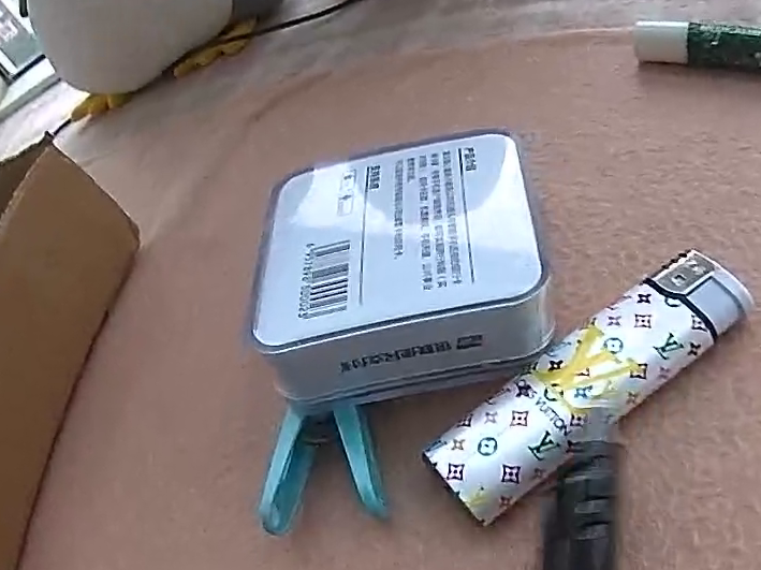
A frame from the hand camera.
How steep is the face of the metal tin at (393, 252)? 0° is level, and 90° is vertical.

10 degrees.

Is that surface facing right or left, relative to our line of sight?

Left.

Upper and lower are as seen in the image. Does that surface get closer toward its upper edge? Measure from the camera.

No.

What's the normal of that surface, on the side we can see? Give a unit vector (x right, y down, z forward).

x=-0.26, y=-0.67, z=-0.69

